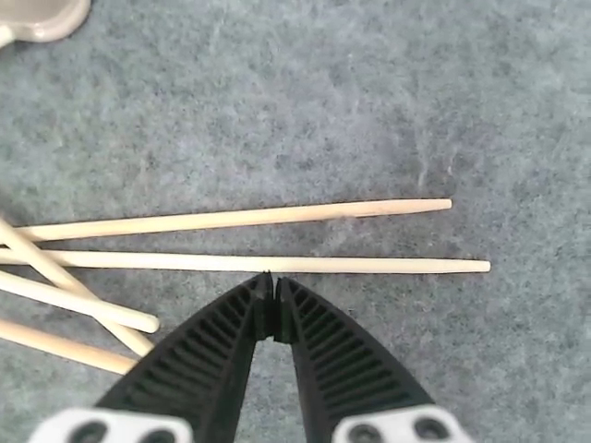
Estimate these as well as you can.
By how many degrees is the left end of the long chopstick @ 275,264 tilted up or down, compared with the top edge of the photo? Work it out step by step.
Ends: left 44,259; right 490,268
Result: Up by 1°
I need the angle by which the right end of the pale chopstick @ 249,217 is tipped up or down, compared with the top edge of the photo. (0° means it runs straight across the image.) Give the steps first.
Ends: right 451,202; left 19,235
Result: Up by 4°
